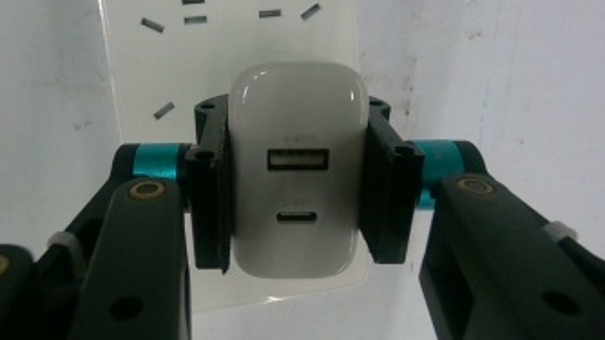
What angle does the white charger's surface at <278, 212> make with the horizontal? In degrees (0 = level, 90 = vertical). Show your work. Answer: Normal (right, down, forward): (0.02, 0.26, -0.97)
Up: (0.25, 0.20, -0.95)
Result: 14°
